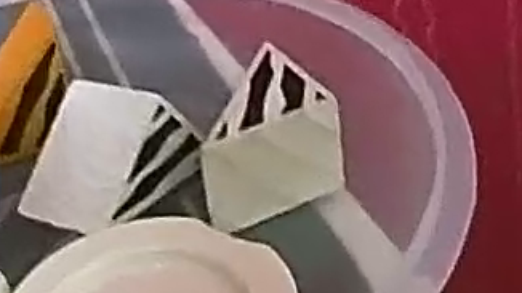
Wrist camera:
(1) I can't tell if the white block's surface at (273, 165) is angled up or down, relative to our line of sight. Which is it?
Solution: down
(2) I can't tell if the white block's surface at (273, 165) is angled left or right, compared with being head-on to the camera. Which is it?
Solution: right
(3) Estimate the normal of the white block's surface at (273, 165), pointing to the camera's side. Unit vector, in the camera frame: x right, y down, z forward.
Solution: (0.46, 0.45, -0.76)
